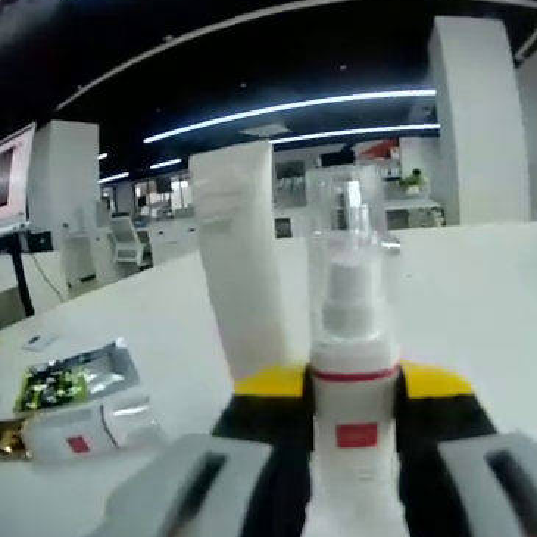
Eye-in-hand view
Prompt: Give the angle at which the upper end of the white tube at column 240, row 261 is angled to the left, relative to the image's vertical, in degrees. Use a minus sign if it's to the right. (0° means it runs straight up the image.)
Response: 8

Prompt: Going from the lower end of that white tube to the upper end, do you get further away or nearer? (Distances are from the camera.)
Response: nearer

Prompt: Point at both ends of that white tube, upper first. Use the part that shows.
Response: column 230, row 144 and column 261, row 376

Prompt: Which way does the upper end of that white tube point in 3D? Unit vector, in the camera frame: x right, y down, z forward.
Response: [-0.12, -0.98, -0.17]

